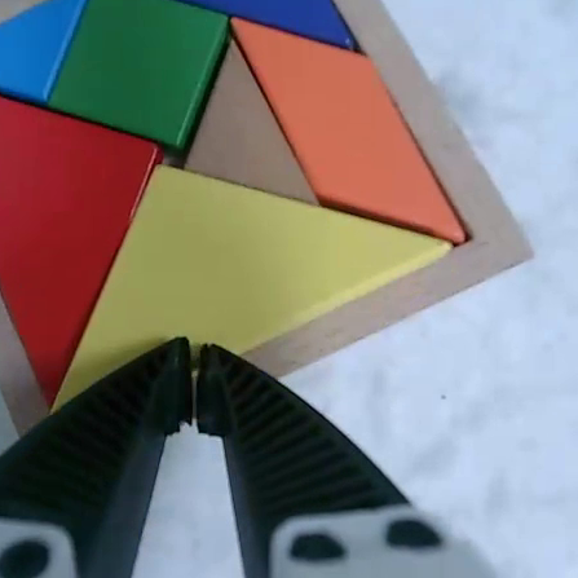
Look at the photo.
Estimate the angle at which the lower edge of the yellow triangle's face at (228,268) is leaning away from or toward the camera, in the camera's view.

7° toward the camera

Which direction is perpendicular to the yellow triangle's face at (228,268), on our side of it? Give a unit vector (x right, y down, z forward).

x=0.02, y=-0.09, z=-1.00

